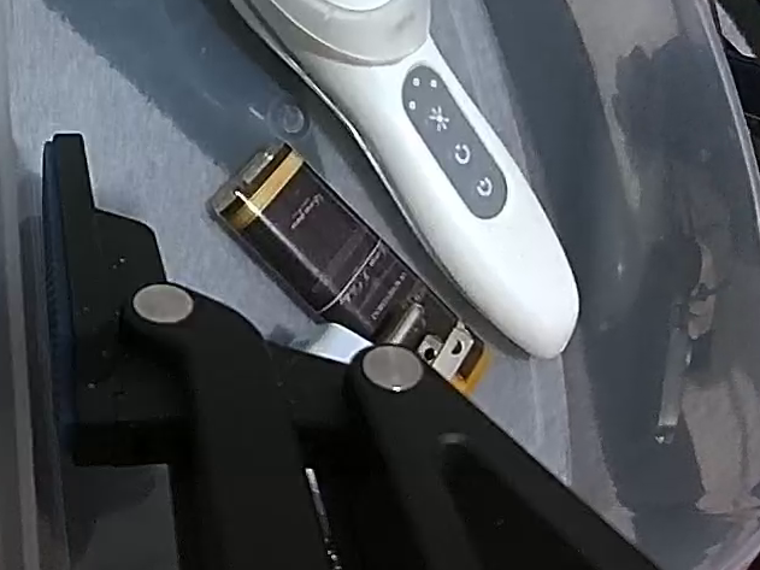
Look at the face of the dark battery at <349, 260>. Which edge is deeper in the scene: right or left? right
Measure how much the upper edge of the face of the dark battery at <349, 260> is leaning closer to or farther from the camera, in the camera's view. 7 degrees farther
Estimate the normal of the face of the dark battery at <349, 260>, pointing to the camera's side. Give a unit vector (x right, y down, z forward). x=0.51, y=-0.08, z=-0.85
